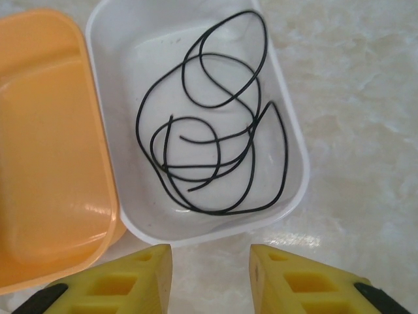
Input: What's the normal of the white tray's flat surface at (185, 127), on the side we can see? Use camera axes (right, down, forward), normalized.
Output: x=-0.05, y=-0.17, z=-0.98
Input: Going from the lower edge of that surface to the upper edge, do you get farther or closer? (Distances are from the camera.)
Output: farther
